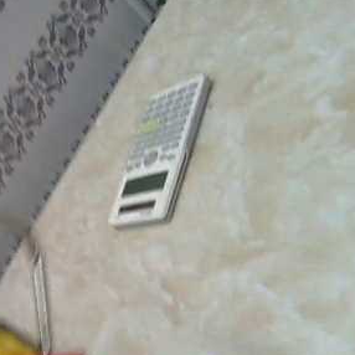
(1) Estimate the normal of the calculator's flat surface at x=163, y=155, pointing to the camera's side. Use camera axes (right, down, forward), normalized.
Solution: (-0.60, -0.52, -0.61)
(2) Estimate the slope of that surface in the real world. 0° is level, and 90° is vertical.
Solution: 1 deg
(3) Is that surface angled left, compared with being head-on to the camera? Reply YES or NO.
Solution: YES
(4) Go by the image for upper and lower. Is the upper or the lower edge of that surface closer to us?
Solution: The lower edge
